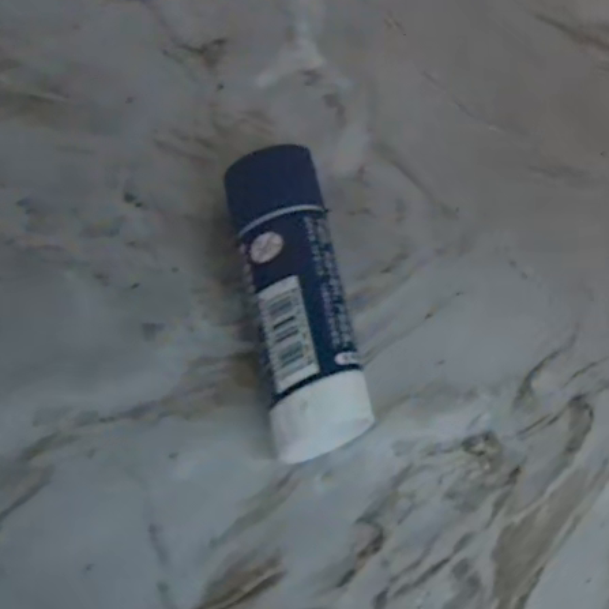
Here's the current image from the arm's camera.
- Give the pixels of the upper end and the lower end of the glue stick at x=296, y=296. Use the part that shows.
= x=271, y=146 and x=322, y=453
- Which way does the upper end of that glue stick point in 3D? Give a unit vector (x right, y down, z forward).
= (-0.24, -0.90, 0.38)
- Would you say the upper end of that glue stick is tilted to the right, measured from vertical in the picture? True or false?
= False
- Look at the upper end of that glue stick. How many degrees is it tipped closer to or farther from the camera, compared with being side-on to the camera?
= 23 deg farther
